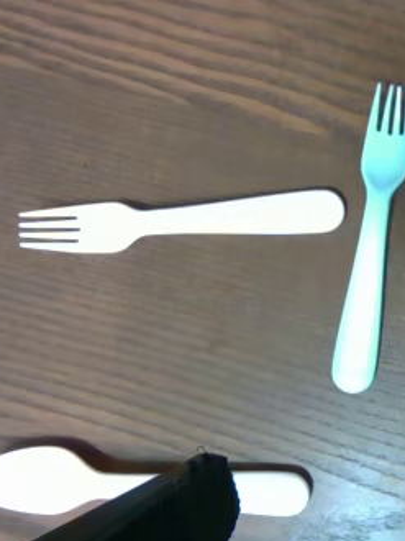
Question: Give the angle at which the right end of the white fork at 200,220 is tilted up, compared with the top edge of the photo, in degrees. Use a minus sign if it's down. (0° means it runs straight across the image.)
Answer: 4

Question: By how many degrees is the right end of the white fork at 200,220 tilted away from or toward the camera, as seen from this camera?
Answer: 27° toward the camera.

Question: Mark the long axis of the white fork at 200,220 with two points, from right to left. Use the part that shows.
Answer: 344,209 and 18,234

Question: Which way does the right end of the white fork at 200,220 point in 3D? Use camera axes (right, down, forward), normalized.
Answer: (0.90, -0.09, -0.43)

